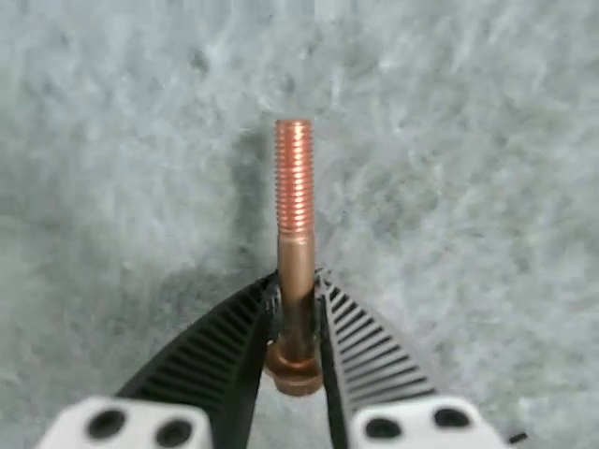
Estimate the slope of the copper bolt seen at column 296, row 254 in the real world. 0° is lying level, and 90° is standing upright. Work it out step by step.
Ends: lower column 299, row 395; upper column 293, row 120
Axis, upper to lower (right, down, forward): (0.02, 0.96, 0.29)
Up: (-0.15, 0.43, -0.89)
Result: 9 deg
